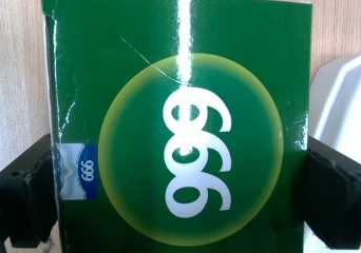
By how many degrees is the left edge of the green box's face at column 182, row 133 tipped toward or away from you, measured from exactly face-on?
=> toward me by 14°
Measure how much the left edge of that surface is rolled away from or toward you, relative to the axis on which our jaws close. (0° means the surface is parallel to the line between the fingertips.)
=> toward me by 7°
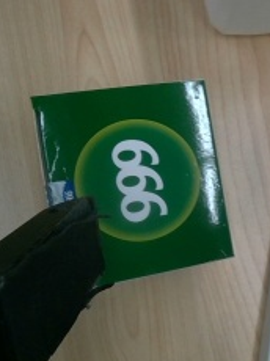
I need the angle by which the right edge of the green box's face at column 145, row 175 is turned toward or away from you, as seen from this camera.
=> toward me by 3°
